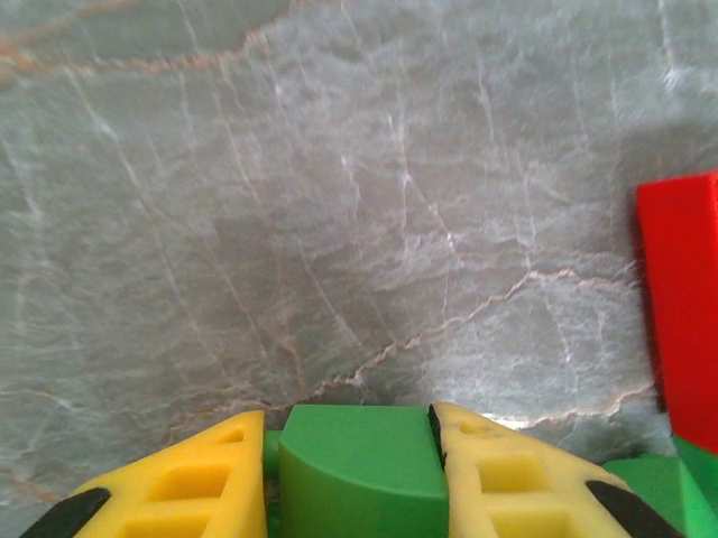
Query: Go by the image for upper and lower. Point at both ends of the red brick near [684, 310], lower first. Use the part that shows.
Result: [693, 451] and [676, 177]
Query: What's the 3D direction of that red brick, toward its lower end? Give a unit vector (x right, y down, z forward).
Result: [0.17, 0.97, 0.15]
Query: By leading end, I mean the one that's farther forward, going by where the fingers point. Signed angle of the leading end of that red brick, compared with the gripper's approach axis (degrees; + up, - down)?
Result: 73
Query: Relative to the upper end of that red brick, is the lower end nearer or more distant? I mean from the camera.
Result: more distant
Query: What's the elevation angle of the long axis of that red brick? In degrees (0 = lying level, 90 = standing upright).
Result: 3°
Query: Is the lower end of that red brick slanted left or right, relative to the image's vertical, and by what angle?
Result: right by 4°
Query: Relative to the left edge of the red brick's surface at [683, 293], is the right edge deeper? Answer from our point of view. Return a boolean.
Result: false
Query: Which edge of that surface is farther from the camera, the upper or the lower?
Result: the lower edge
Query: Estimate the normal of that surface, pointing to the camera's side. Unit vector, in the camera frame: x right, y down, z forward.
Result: [-0.96, 0.20, -0.18]
